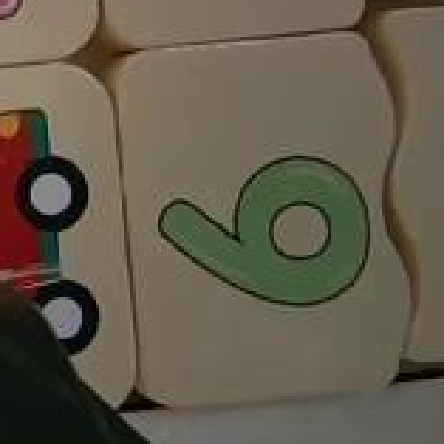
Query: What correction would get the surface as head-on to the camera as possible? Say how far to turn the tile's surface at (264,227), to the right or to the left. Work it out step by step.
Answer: Normal (right, down, forward): [0.50, 0.06, -0.86]
Result: turn it to the left by 32 degrees
